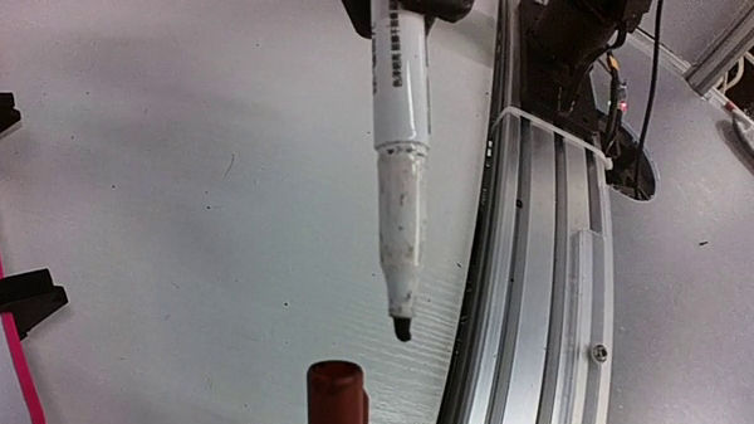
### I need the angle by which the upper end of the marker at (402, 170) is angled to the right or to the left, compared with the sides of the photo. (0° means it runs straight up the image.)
0 degrees

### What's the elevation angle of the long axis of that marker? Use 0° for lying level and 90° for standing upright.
28 degrees

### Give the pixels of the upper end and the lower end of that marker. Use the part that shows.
(397, 0) and (400, 340)

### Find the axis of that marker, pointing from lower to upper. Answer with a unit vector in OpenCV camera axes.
(0.00, -1.00, 0.06)

